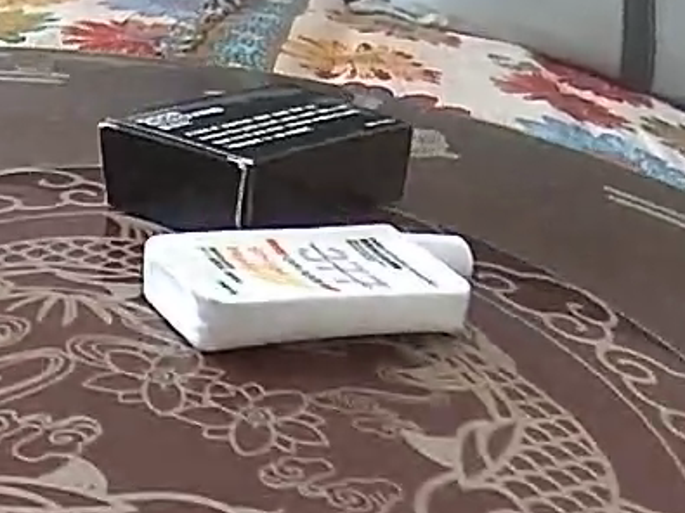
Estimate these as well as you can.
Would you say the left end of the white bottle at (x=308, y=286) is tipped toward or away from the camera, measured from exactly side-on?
Toward the camera.

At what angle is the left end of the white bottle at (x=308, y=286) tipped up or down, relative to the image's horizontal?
3 degrees down.

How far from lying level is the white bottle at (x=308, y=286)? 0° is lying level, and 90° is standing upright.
1 degree.

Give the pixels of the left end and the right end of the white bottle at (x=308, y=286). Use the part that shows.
(x=144, y=300) and (x=472, y=282)

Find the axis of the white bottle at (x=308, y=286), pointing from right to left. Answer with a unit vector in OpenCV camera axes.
[-0.87, 0.08, -0.49]

